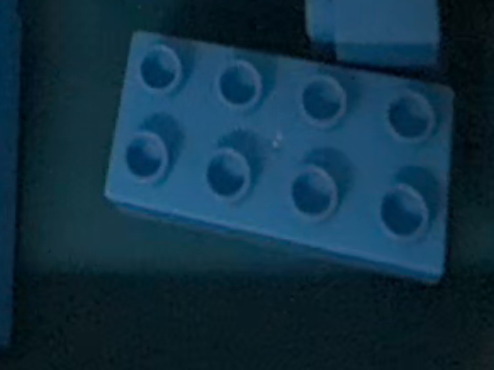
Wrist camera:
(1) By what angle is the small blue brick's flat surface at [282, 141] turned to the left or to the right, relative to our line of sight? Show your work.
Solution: Normal (right, down, forward): x=-0.10, y=-0.17, z=-0.98
Result: left by 4 deg
